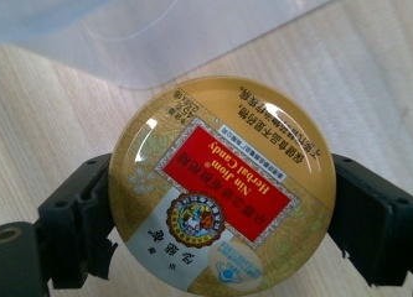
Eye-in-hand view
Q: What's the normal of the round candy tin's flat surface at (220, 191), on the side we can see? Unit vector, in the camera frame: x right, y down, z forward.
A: (0.01, 0.13, -0.99)
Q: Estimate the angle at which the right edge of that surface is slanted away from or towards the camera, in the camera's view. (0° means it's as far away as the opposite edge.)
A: 4° away
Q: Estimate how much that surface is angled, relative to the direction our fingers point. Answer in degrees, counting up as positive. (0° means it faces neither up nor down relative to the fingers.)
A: 11
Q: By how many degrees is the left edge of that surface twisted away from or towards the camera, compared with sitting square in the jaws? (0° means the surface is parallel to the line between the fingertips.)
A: 3° away
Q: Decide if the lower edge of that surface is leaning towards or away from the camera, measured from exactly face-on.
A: away
